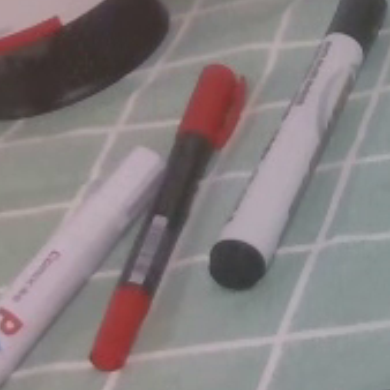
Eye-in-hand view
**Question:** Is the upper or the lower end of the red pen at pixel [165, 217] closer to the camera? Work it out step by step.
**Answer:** Ends: lower [99, 369]; upper [228, 68]
Axis, upper to lower (right, down, forward): (-0.26, 0.66, -0.70)
Result: Lower.

